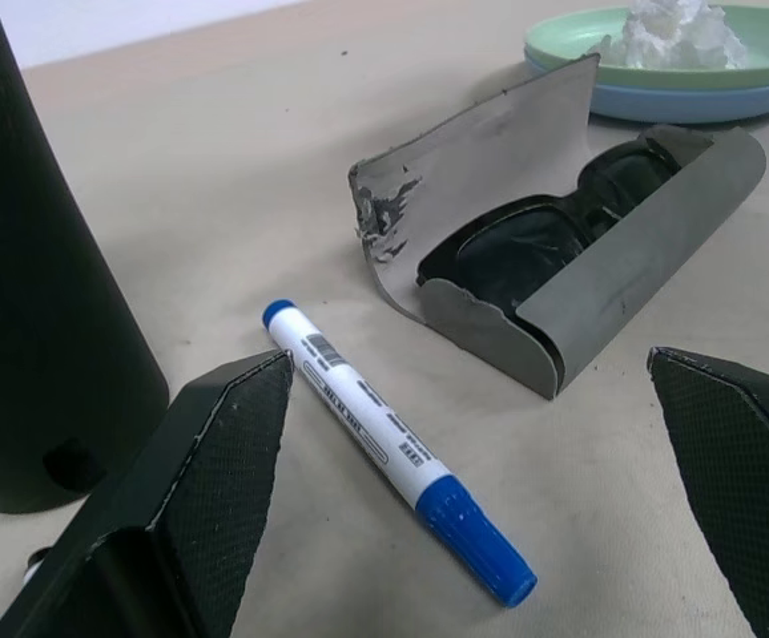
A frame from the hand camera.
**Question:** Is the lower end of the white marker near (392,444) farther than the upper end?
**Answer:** No

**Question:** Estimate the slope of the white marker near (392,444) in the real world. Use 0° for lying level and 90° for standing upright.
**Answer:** 1 degree

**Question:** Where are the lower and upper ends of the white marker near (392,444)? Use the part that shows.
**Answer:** (524,598) and (272,302)

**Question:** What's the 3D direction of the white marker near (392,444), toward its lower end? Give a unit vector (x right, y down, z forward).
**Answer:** [0.54, 0.51, -0.67]

